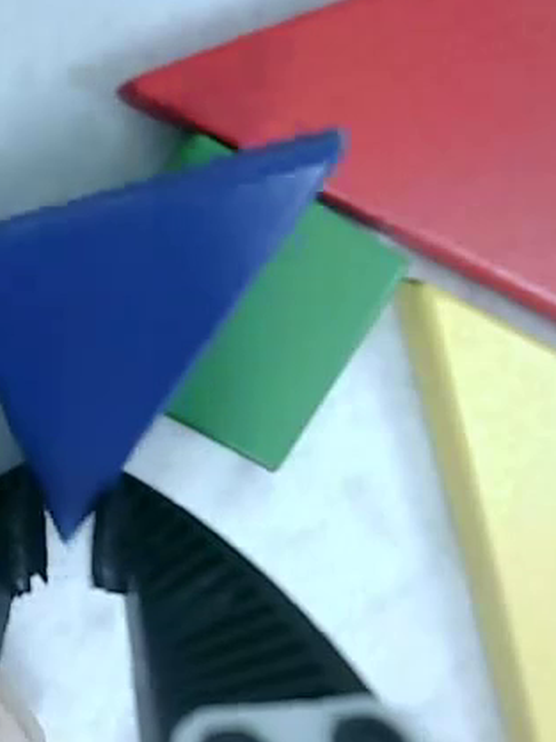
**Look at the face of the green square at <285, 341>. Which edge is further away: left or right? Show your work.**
Normal (right, down, forward): [0.30, 0.17, -0.94]
Result: The right edge

